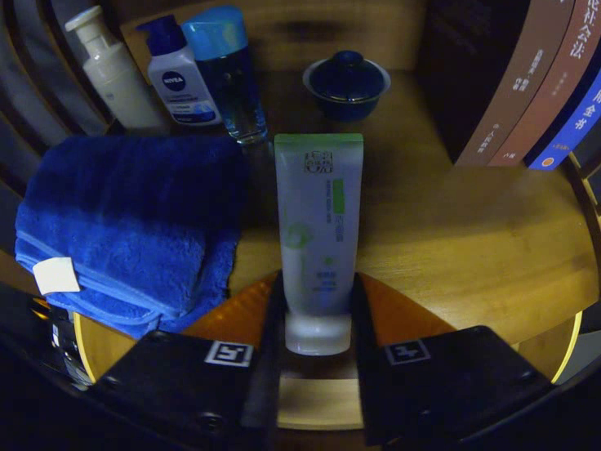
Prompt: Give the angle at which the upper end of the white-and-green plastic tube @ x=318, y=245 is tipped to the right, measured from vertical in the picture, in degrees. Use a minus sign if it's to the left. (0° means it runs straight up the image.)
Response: -1

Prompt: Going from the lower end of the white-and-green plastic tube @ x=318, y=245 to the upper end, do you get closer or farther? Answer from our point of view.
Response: Closer

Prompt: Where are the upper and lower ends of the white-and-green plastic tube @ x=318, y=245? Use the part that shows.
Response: x=316, y=133 and x=319, y=355

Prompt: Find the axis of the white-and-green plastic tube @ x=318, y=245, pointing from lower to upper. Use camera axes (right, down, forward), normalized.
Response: [-0.03, -0.93, -0.37]

